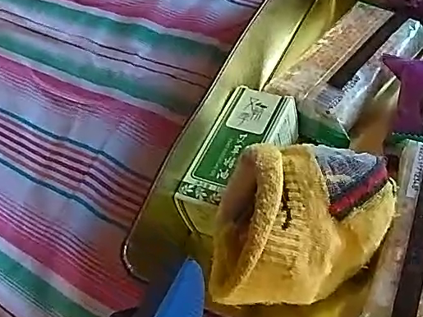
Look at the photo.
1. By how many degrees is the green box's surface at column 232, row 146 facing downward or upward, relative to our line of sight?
37° upward
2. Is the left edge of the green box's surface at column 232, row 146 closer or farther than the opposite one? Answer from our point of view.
Farther
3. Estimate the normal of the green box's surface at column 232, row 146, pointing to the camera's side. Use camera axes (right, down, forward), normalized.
(-0.21, -0.58, -0.79)
